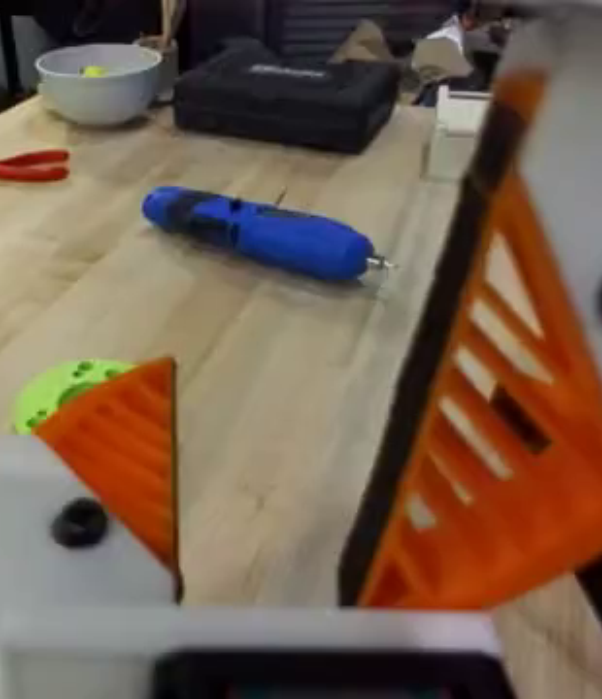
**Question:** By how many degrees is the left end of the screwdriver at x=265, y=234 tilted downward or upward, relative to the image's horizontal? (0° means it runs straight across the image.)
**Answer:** upward by 15°

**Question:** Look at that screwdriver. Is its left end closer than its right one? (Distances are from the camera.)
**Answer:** no

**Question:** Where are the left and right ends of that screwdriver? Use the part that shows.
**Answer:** x=143, y=202 and x=392, y=268

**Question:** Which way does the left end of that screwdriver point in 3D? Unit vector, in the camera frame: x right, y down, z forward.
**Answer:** x=-0.87, y=-0.32, z=0.37

